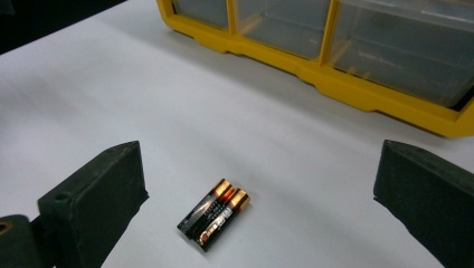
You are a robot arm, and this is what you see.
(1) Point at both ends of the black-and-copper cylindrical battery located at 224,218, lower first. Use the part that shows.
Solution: 200,246 and 245,193
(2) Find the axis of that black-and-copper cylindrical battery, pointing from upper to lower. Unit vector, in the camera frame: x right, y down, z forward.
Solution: (-0.64, 0.64, -0.43)
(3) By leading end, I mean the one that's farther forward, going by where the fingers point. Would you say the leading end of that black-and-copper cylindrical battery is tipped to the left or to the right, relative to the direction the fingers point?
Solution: right
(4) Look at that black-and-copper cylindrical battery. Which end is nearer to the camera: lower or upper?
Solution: lower
